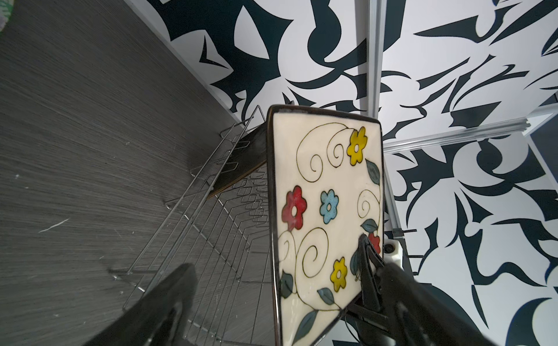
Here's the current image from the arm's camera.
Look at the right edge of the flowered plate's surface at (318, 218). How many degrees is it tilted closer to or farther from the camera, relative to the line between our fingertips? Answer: 40° farther from the camera
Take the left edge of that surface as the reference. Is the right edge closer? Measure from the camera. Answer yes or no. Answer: no
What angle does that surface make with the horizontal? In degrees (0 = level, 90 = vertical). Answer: 32°
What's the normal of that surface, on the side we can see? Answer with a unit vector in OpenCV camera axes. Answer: (0.63, 0.02, -0.78)
